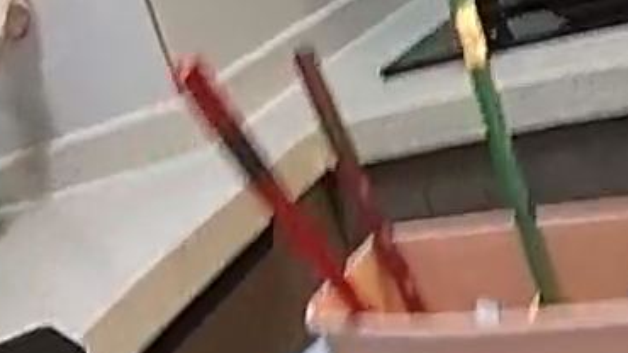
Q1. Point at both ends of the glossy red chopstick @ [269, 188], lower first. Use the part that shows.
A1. [362, 315] and [181, 59]

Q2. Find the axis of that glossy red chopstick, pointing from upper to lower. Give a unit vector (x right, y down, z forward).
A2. (0.49, 0.69, 0.53)

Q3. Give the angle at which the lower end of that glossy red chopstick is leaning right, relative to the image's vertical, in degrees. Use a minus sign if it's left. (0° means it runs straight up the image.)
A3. 35

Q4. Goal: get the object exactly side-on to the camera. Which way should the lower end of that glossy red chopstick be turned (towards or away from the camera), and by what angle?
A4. turn it towards the camera by 32 degrees

